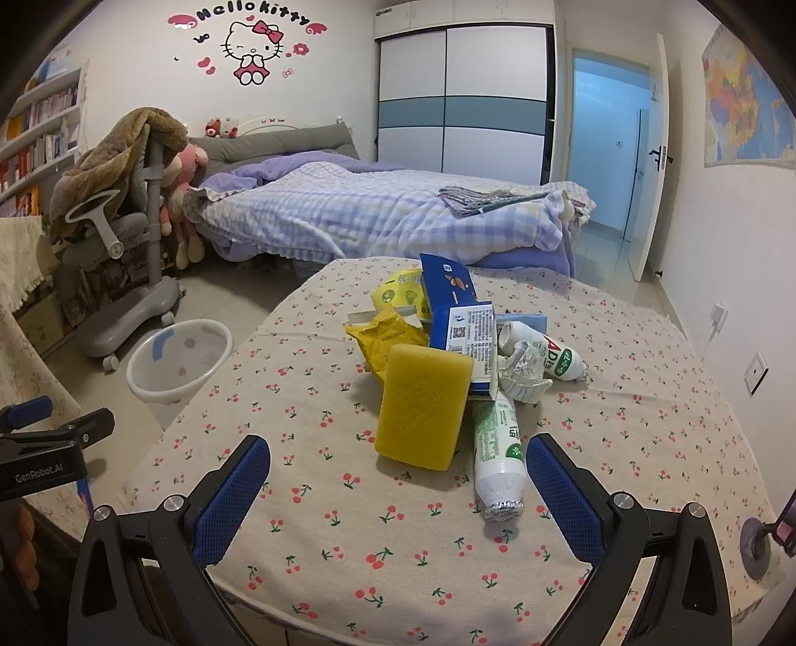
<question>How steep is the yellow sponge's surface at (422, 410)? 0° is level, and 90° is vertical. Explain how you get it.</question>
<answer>Normal (right, down, forward): (-0.29, -0.10, -0.95)
Up: (0.02, -0.87, -0.50)
Result: 56 degrees</answer>
